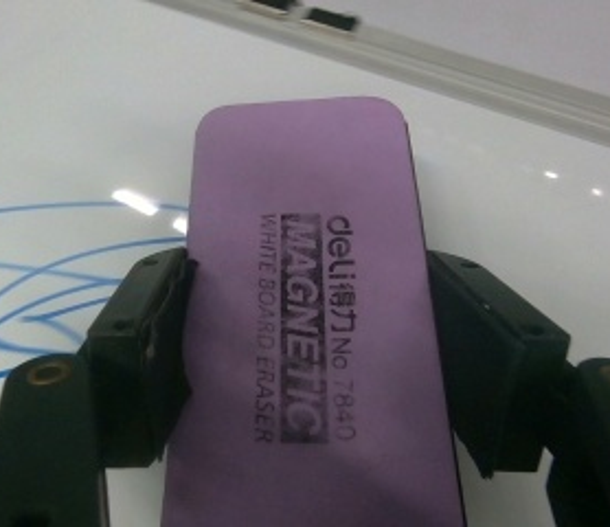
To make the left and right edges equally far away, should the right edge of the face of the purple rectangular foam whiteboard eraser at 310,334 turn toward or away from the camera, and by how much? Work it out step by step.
Normal (right, down, forward): (-0.03, -0.35, -0.94)
Result: turn it away from the camera by 1 deg
